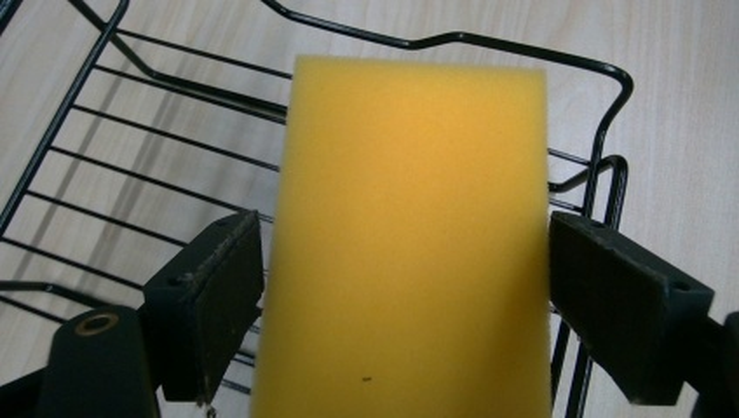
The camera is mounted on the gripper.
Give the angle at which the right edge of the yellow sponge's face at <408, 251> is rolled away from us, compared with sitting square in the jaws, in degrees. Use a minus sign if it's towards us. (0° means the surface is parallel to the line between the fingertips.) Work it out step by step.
Normal (right, down, forward): (0.01, -0.20, -0.98)
Line between the fingertips: (1.00, 0.00, 0.00)
Result: 0
